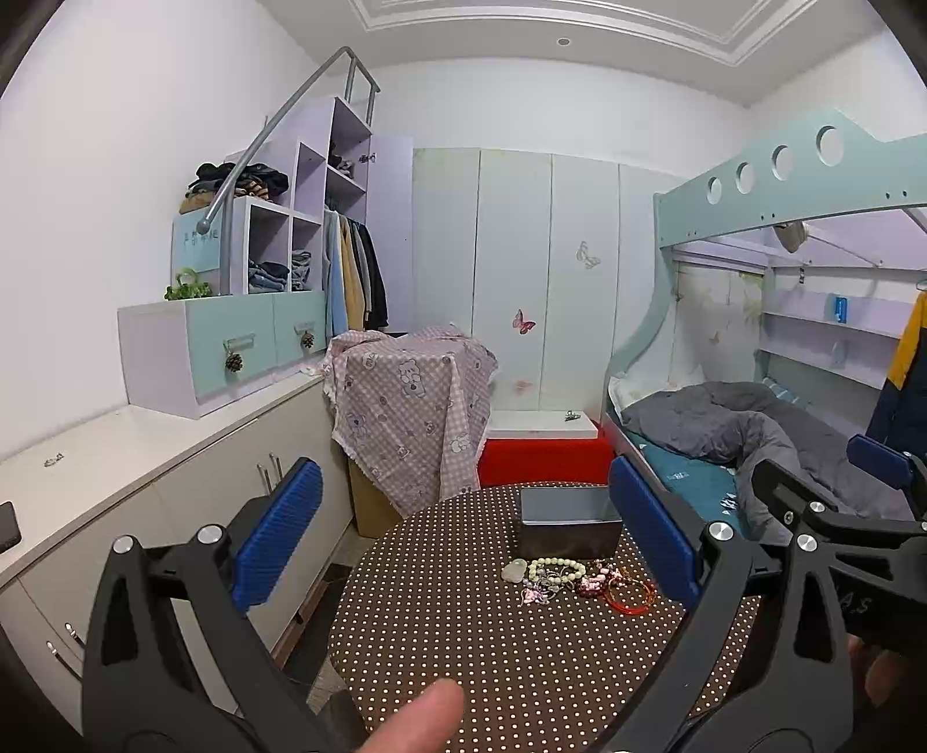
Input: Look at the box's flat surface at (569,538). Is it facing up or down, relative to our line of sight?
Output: down
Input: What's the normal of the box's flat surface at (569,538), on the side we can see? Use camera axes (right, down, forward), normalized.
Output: (-0.11, 0.22, -0.97)
